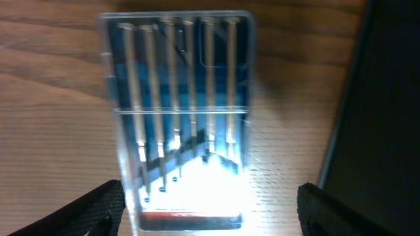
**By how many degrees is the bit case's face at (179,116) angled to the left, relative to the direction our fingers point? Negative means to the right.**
1

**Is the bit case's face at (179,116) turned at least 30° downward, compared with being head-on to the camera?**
No.

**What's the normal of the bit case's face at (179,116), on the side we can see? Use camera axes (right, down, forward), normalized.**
[-0.02, 0.33, -0.94]

